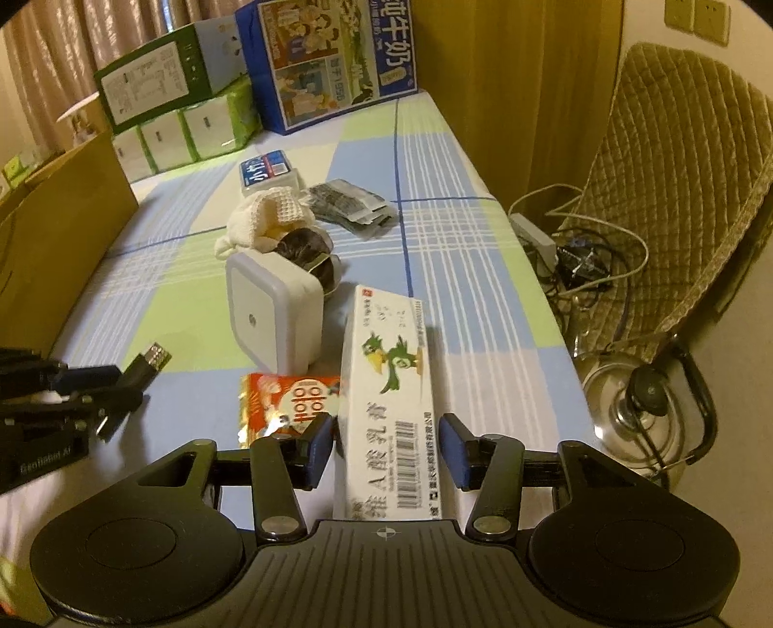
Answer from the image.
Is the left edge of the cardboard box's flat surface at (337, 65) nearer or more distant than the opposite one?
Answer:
Nearer.
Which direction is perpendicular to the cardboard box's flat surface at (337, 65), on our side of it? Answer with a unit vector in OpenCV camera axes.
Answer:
(0.63, 0.53, -0.57)
